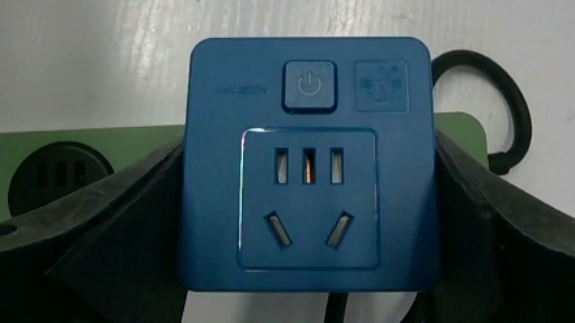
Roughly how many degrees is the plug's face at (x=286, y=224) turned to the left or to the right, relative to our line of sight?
to the left by 5 degrees
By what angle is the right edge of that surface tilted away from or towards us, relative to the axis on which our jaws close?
away from us by 1 degree
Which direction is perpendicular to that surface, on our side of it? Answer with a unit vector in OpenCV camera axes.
(-0.08, -0.07, -0.99)
